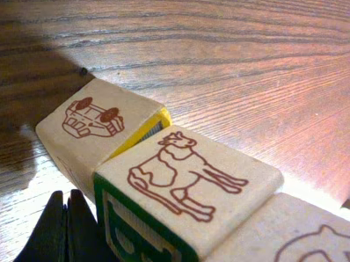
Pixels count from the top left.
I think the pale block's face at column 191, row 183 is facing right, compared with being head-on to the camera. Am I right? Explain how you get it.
Normal (right, down, forward): (0.08, -0.80, -0.59)
Result: Yes

